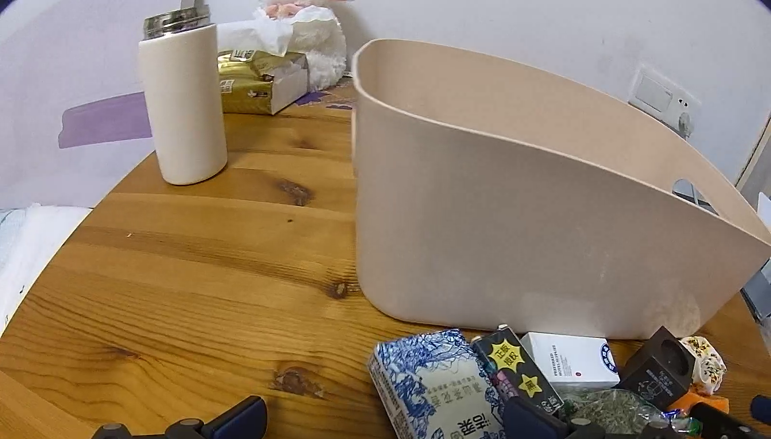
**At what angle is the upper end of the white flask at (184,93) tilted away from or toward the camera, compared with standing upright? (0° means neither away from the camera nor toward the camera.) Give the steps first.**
Ends: upper (180,5); lower (196,182)
Axis, lower to upper (right, down, forward): x=0.16, y=-0.79, z=-0.60
Up: x=0.12, y=-0.79, z=-0.60
Result: toward the camera by 1°

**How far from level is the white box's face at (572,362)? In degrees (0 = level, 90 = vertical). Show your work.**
Normal (right, down, forward): x=0.12, y=-0.78, z=-0.62
Up: x=0.12, y=-0.79, z=-0.60
Result: 2°

